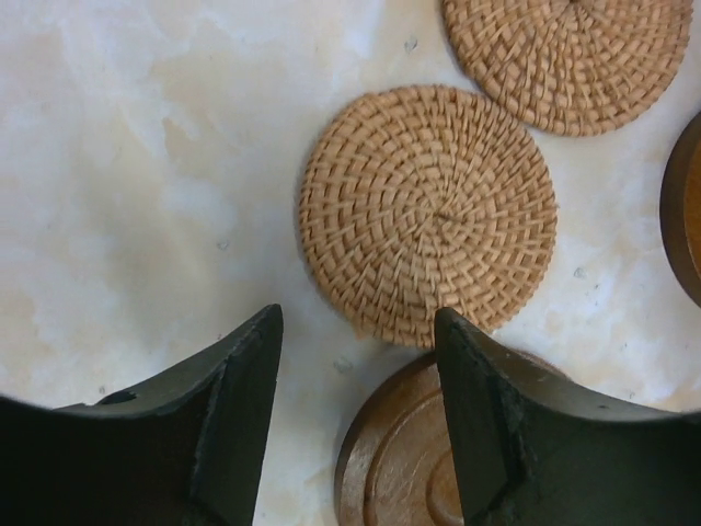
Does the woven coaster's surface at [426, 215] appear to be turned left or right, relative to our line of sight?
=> Right.
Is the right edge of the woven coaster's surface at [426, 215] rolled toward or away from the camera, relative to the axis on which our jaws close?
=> Away.
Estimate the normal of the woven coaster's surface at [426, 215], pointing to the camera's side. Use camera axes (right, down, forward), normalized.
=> [0.18, 0.04, -0.98]
